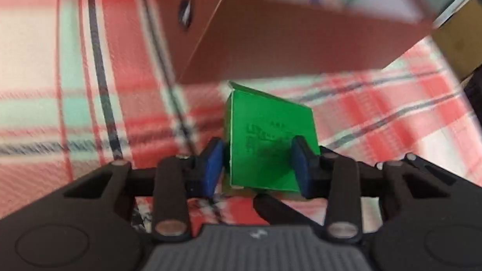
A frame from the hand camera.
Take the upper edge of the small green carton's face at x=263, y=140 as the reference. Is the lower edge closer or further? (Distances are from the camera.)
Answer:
closer
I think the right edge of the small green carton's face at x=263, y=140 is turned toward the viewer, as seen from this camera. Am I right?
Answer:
no
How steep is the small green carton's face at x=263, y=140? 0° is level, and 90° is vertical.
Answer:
2°
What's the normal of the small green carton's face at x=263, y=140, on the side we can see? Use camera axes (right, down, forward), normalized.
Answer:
(0.37, -0.37, -0.85)
